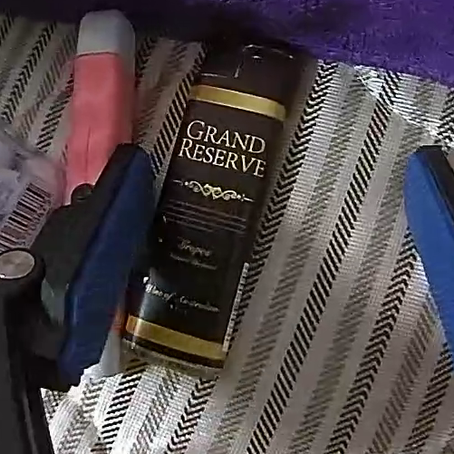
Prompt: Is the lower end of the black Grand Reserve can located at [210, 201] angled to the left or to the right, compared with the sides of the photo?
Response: to the left

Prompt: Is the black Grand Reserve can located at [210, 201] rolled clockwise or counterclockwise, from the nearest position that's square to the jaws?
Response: clockwise

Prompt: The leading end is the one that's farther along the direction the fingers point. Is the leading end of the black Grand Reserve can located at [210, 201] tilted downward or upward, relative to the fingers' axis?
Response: upward

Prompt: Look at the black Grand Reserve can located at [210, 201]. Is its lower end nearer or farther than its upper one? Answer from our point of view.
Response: nearer

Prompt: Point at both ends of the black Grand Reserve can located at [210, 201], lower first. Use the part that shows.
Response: [169, 362] and [253, 39]

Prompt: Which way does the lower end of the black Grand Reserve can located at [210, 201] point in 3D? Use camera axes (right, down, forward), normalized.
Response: (-0.24, 0.97, -0.09)

